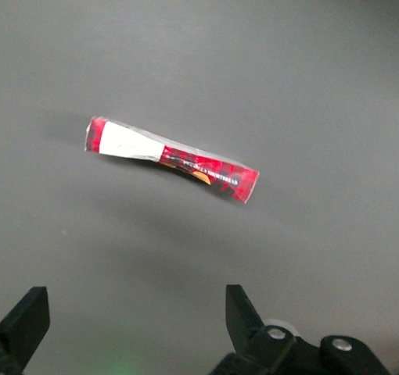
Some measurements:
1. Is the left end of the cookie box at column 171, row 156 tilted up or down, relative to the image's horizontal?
Up
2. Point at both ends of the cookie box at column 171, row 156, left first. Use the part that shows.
column 86, row 128 and column 255, row 184
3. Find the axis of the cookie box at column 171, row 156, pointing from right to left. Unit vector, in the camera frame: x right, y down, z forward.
[-0.94, -0.31, -0.15]
